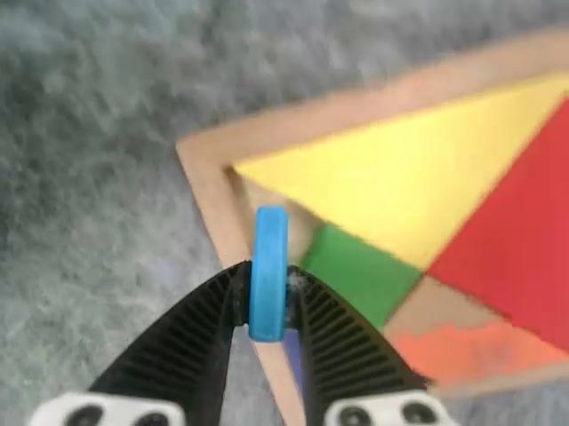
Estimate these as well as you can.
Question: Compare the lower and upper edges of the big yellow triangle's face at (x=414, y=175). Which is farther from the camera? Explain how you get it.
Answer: Normal (right, down, forward): (0.01, 0.40, -0.92)
Result: lower

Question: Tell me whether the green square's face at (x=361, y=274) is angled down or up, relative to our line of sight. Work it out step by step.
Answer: Normal (right, down, forward): (0.00, 0.42, -0.91)
Result: down

